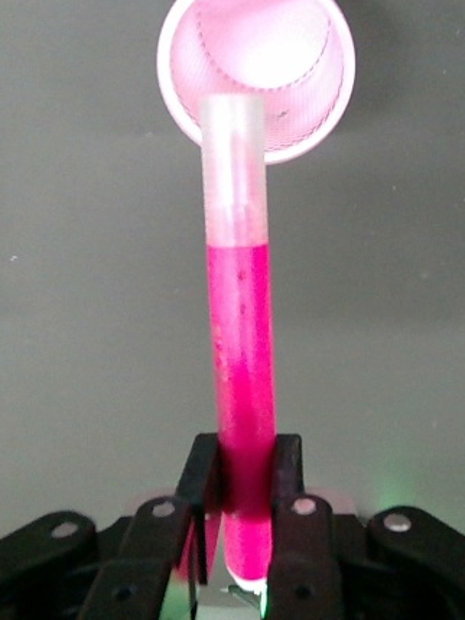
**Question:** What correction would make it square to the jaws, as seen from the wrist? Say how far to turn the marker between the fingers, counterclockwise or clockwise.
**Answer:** Turn it clockwise by 1°.

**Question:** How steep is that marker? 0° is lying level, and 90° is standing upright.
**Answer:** 30°.

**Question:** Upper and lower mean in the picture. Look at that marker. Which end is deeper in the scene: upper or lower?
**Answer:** The lower end.

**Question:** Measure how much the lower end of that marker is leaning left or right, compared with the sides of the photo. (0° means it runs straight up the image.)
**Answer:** Right by 3°.

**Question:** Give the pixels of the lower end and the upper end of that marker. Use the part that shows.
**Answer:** x=253, y=592 and x=229, y=90

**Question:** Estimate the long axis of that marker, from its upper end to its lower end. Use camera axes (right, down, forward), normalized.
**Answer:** [0.05, 0.98, 0.18]

